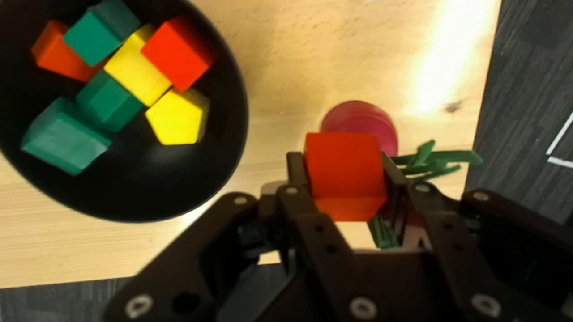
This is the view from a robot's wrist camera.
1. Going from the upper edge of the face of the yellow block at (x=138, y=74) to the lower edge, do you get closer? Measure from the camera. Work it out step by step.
Normal (right, down, forward): [0.04, 0.46, -0.89]
Result: no
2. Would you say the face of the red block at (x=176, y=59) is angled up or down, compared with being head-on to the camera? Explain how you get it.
Normal (right, down, forward): [-0.03, 0.49, -0.87]
Result: down
